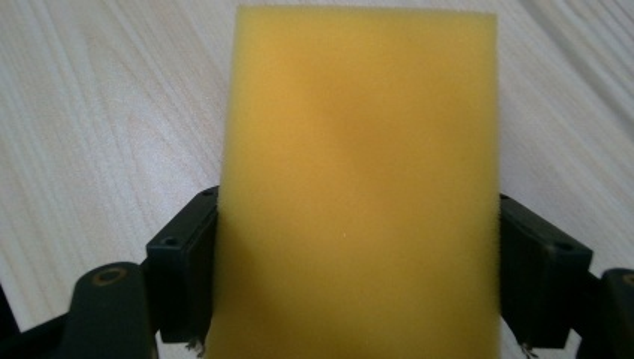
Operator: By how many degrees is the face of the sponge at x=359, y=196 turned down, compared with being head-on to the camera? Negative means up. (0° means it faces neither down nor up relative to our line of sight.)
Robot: 0
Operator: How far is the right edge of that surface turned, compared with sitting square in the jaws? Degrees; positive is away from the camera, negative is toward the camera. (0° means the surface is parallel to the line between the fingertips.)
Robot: -2
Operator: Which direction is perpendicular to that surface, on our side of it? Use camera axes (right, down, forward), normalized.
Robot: [-0.02, -0.05, -1.00]
